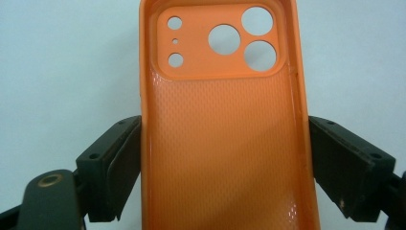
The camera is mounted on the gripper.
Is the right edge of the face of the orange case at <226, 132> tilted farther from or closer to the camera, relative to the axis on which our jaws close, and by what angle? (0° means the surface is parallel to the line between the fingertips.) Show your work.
Normal (right, down, forward): x=-0.02, y=-0.12, z=-0.99
Line between the fingertips: x=1.00, y=0.00, z=0.00
Result: 1° closer.
